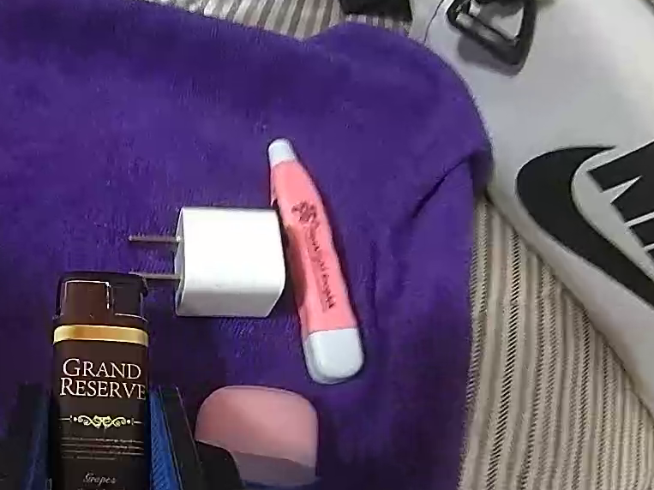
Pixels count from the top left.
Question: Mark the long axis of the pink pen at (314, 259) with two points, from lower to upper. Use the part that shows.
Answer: (339, 383) and (282, 138)

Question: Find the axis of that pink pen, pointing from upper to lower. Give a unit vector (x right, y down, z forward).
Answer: x=0.22, y=0.85, z=-0.47

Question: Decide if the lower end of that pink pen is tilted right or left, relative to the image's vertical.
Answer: right

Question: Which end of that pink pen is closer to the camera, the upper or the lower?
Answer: the lower end

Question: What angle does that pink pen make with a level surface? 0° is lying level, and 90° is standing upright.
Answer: 1°

